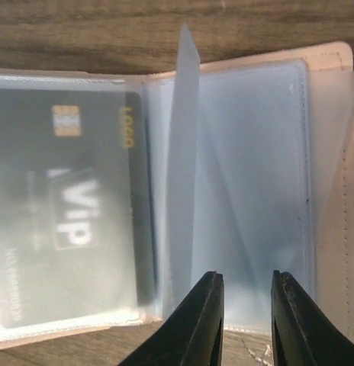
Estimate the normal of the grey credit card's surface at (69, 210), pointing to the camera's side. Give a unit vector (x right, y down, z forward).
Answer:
x=0.06, y=0.06, z=-1.00
